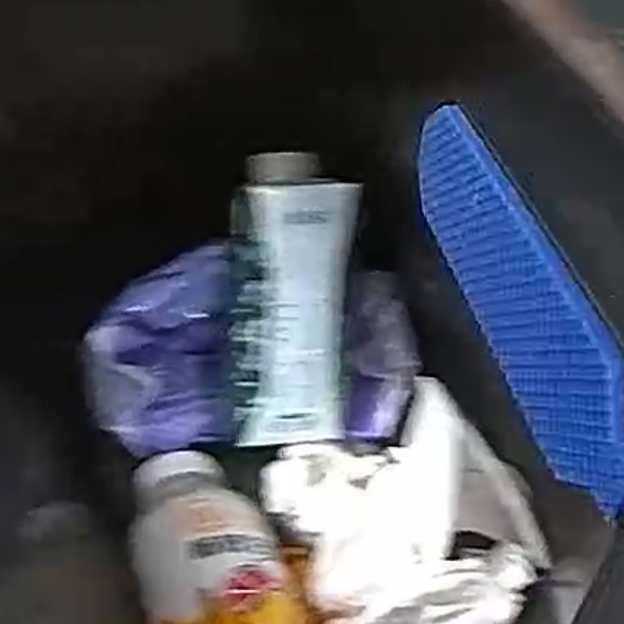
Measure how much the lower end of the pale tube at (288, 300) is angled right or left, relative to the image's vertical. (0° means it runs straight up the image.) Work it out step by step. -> Ends: lower (286, 447); upper (287, 152)
Result: 0 degrees.
